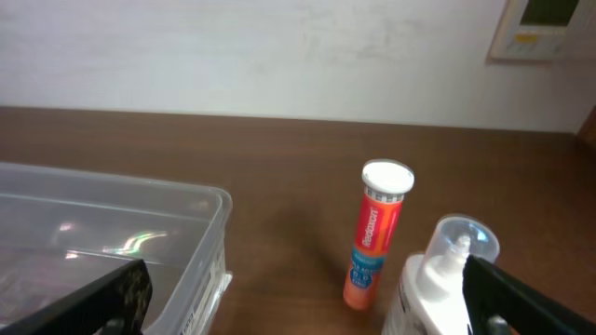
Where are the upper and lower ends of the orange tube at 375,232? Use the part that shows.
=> 396,160 and 353,308
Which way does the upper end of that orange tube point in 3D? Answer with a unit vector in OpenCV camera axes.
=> [0.06, -0.84, -0.55]
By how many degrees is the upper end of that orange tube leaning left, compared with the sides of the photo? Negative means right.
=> -16
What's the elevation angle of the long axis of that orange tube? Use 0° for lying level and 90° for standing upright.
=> 88 degrees
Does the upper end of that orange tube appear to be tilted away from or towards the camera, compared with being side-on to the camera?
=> Towards the camera
